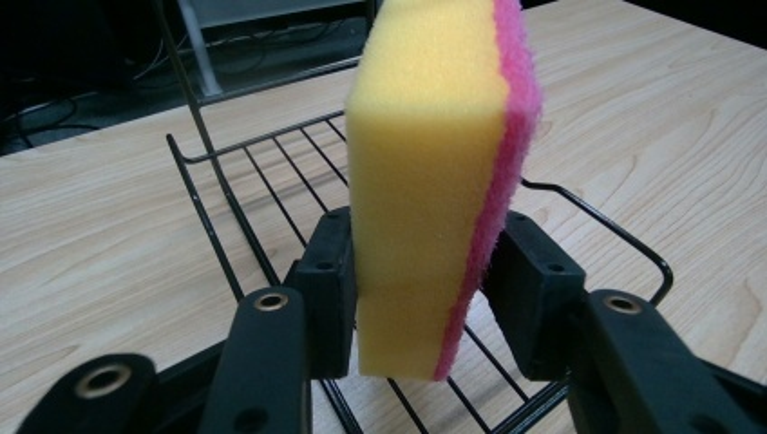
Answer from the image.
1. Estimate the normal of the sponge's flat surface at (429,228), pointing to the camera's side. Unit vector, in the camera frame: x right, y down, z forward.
x=-0.13, y=0.74, z=-0.66
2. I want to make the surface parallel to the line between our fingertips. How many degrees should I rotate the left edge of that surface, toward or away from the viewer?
turn it toward the viewer by 8 deg
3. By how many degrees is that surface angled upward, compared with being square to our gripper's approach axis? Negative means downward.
-31
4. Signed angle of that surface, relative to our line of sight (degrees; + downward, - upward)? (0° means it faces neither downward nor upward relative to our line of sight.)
49
